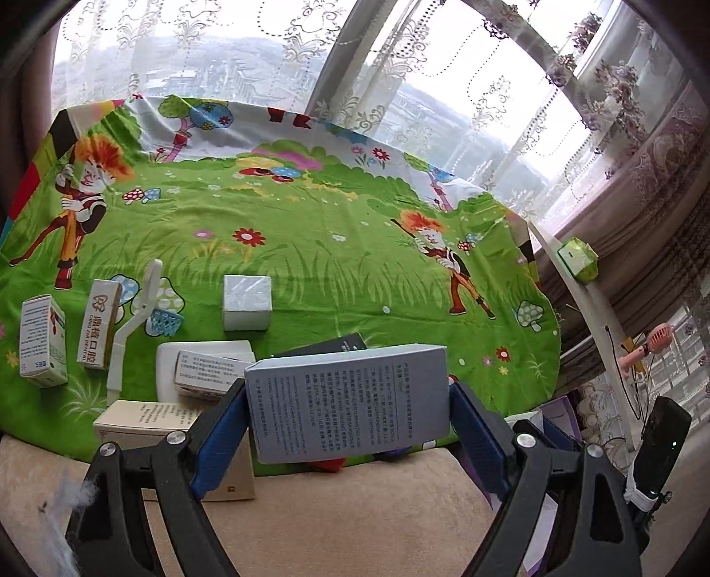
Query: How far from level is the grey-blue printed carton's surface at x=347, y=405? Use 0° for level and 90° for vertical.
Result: 36°
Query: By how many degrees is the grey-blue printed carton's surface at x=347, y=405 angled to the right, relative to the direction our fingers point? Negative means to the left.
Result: 4
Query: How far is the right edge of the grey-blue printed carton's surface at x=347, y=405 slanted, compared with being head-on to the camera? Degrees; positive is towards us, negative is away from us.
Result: -4
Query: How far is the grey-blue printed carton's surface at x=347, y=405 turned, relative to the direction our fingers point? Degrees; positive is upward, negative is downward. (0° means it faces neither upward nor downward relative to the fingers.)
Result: 21
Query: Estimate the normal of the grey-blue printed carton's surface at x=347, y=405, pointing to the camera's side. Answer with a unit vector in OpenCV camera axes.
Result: [0.10, -0.16, -0.98]
